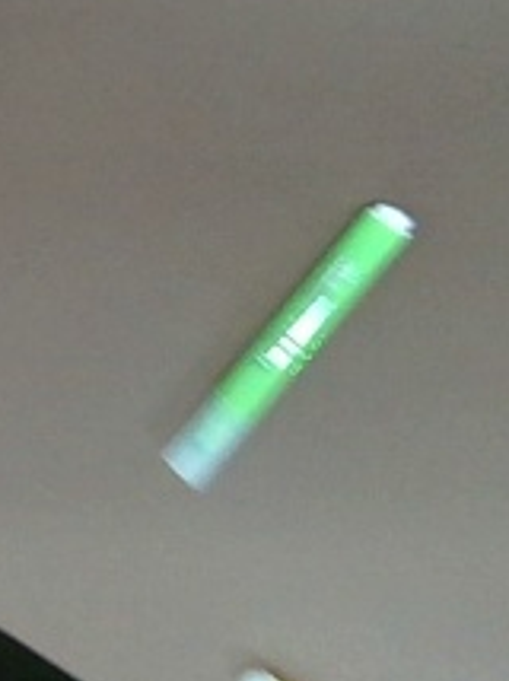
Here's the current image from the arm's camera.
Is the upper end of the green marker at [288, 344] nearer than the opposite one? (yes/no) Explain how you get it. Ends: upper [400, 210]; lower [178, 474]
Axis, lower to upper (right, down, forward): [0.60, -0.76, -0.25]
Result: yes
